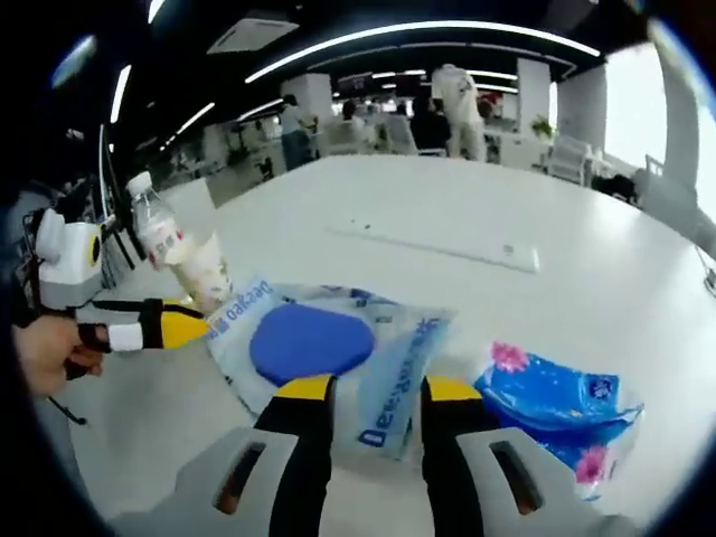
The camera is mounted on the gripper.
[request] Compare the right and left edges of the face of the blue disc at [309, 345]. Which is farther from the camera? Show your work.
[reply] Normal (right, down, forward): [-0.12, -0.83, -0.55]
Result: Left.
